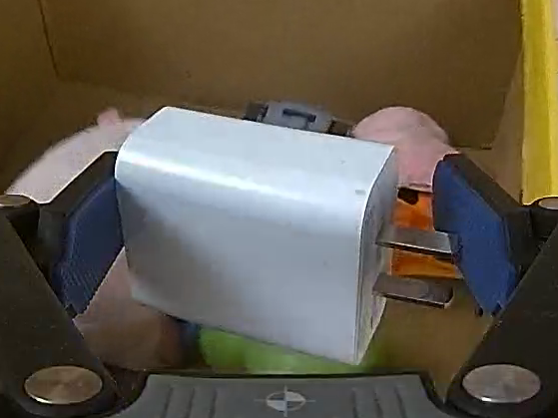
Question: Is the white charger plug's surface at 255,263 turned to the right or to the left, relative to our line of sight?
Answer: Left

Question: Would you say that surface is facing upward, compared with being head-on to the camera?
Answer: No

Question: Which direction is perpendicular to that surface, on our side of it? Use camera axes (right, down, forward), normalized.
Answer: [-0.31, 0.62, -0.72]

